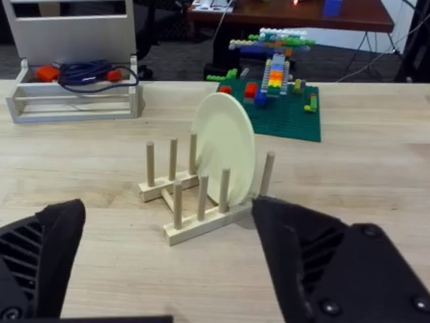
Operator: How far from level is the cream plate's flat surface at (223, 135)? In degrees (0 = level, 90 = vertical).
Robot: 90 degrees
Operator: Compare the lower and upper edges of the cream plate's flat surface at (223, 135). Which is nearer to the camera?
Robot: Upper
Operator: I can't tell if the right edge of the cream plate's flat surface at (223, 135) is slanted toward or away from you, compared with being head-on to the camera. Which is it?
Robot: Toward
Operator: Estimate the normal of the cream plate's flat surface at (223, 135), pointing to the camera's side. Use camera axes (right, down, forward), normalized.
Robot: x=-0.76, y=0.35, z=-0.55
